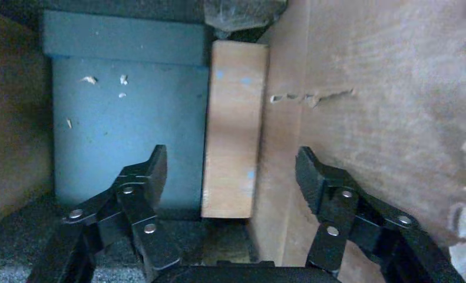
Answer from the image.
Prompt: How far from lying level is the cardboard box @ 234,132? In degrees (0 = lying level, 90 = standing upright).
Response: 1°

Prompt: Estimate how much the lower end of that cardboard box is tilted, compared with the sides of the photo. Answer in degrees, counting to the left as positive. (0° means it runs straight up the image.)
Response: 4

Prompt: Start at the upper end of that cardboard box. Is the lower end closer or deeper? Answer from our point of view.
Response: deeper

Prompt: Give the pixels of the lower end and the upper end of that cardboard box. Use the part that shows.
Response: 228,219 and 241,41

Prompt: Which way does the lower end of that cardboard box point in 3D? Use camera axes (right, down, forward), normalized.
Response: (-0.07, 0.98, 0.18)

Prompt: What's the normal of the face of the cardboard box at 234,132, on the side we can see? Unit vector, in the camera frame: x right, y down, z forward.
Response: (0.15, 0.19, -0.97)

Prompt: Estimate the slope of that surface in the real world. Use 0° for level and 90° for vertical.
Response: 2°

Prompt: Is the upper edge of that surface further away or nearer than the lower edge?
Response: nearer

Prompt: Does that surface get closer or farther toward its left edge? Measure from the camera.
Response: closer

